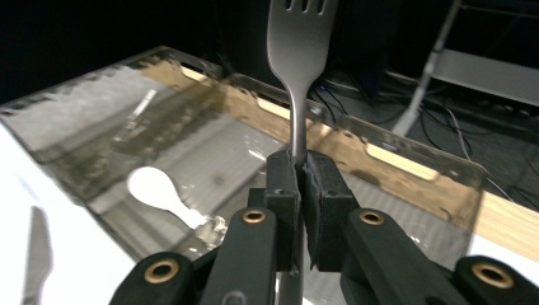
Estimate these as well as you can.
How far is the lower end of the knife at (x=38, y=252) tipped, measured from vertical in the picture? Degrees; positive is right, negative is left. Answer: -4
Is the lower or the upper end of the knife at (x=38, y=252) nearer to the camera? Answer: The lower end.
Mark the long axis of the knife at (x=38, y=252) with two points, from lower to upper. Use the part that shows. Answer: (x=34, y=304) and (x=41, y=205)
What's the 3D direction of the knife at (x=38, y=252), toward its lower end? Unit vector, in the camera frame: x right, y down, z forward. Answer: x=0.49, y=0.59, z=-0.64
